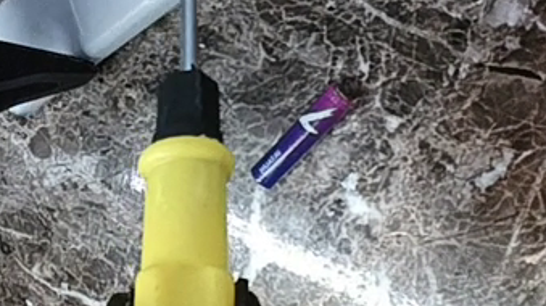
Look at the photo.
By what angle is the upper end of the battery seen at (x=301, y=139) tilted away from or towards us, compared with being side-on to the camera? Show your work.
Ends: upper (x=343, y=95); lower (x=257, y=181)
Axis, lower to upper (right, down, forward): (0.65, -0.65, -0.38)
Result: 20° towards

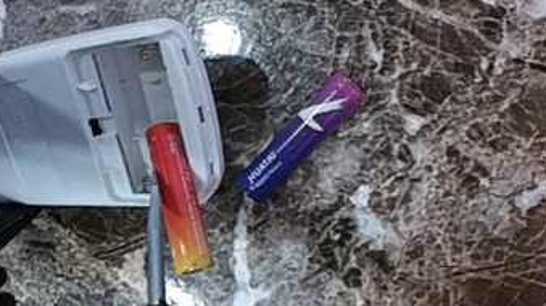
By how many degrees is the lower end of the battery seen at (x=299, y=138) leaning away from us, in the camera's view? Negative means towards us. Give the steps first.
Ends: lower (x=245, y=193); upper (x=354, y=83)
Axis, upper to lower (right, down, forward): (-0.69, 0.70, 0.20)
Result: 9

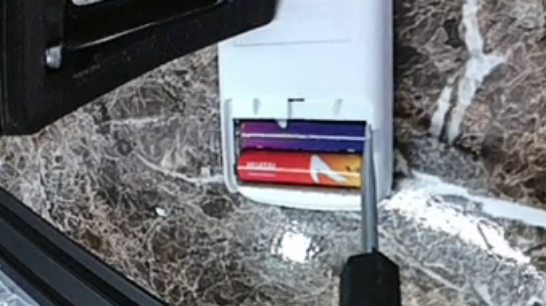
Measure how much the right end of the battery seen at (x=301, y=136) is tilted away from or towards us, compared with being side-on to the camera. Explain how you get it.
Ends: right (x=364, y=139); left (x=238, y=135)
Axis, left to right (right, down, forward): (0.88, 0.04, -0.48)
Result: 26° towards

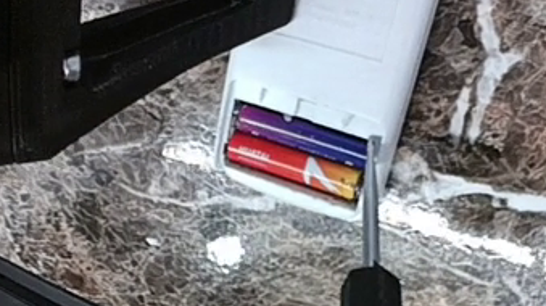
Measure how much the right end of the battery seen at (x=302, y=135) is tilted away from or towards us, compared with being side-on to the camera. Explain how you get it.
Ends: right (x=368, y=156); left (x=236, y=114)
Axis, left to right (right, down, forward): (0.89, 0.30, -0.35)
Result: 18° towards

